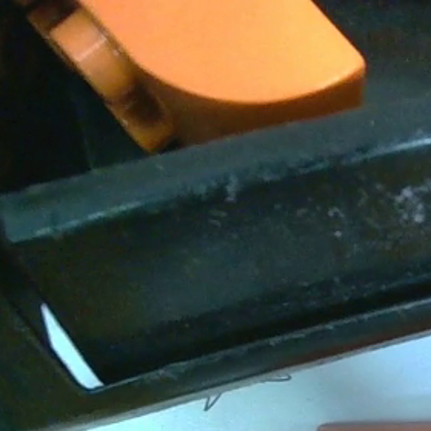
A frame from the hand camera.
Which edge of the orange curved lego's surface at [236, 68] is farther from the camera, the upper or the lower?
upper
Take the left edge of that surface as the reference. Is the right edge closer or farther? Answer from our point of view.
closer
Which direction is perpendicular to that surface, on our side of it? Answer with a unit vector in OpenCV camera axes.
[-0.21, -0.23, -0.95]
